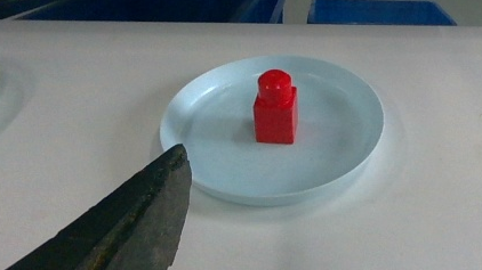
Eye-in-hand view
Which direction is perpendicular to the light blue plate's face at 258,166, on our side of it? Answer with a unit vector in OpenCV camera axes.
x=-0.10, y=-0.74, z=-0.66
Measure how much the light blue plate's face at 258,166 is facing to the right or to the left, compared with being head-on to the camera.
6° left.
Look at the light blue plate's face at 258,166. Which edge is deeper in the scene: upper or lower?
Upper.
